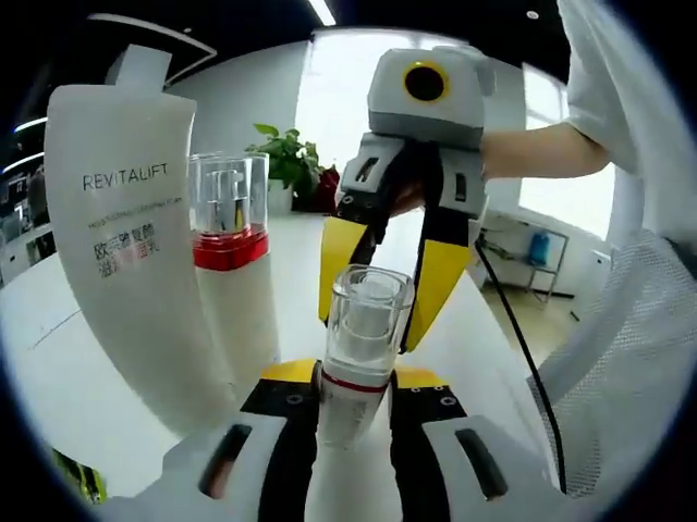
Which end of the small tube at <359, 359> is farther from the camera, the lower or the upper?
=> the lower end
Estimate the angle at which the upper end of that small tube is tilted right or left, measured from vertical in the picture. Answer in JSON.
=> {"direction": "right", "degrees": 12}
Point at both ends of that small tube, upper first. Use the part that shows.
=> <378, 268> and <338, 448>
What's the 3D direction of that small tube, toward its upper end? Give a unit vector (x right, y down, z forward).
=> (0.15, -0.97, -0.20)
